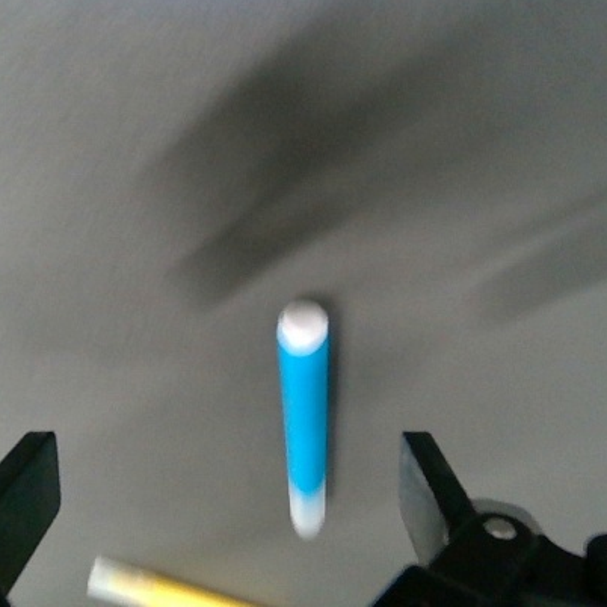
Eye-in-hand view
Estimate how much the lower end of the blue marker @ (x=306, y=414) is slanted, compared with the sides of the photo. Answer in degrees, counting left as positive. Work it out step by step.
Ends: lower (x=307, y=538); upper (x=305, y=301)
Result: -1
